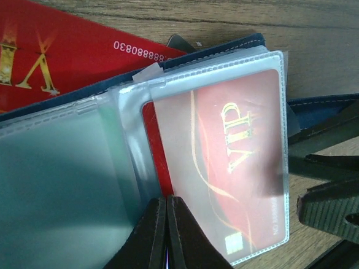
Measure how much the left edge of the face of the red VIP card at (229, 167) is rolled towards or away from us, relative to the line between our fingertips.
18° towards

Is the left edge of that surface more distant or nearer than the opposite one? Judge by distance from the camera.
nearer

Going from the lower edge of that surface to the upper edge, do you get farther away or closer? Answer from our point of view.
closer

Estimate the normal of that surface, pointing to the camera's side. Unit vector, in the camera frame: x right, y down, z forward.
x=0.35, y=0.29, z=-0.89

